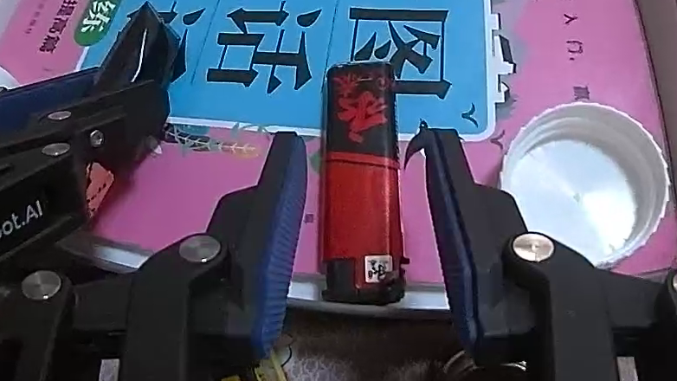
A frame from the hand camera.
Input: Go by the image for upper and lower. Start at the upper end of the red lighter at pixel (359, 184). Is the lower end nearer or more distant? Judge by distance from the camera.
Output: nearer
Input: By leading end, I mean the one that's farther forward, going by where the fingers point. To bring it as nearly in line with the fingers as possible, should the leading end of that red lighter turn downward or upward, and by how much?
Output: turn it down by 35°
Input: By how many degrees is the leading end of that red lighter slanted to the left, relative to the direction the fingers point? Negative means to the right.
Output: 3
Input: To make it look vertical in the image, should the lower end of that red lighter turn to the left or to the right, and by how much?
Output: turn it left by 2°
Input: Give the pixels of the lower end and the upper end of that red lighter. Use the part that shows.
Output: (364, 304) and (355, 63)
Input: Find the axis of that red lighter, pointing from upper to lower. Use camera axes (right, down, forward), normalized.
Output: [0.01, 0.93, -0.36]
